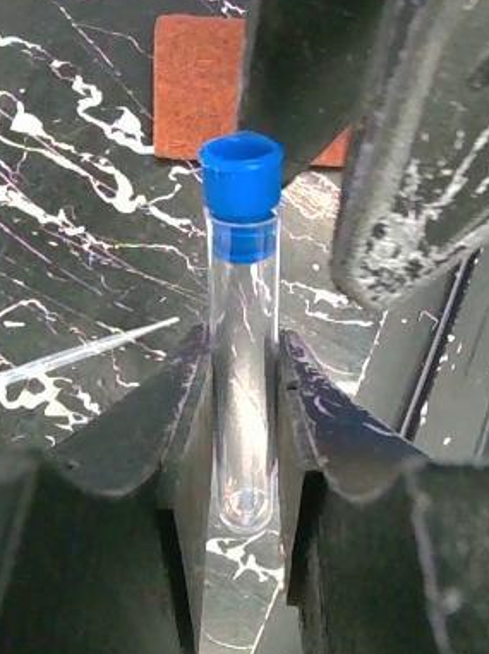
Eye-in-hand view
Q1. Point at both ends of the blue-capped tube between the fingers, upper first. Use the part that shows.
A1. (245, 132) and (241, 534)

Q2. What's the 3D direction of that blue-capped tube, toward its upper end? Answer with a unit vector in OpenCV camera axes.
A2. [0.01, -0.81, -0.59]

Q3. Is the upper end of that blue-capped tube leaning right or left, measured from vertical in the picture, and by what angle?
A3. 0°.

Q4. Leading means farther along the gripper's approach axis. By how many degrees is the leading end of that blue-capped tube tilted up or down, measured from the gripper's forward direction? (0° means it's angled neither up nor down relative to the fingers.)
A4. Up by 71°.

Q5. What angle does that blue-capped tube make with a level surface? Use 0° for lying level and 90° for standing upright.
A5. 44°.

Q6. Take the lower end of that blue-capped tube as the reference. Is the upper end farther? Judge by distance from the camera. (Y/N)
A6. N

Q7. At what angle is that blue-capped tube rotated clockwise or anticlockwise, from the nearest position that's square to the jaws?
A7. 0°.

